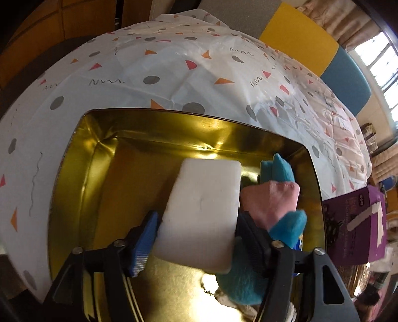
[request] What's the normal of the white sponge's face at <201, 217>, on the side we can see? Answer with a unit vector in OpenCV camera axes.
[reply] x=-0.09, y=-0.66, z=-0.75
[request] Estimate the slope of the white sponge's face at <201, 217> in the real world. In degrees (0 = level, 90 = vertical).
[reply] 24 deg
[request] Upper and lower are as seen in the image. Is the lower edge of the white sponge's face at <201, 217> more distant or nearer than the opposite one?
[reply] nearer
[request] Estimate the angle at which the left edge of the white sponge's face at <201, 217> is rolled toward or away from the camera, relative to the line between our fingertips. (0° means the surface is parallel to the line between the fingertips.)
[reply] 6 deg away
